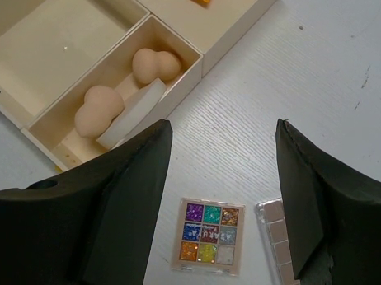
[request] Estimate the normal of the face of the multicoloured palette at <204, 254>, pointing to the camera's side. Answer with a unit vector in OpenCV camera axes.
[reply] (-0.03, -0.16, -0.99)
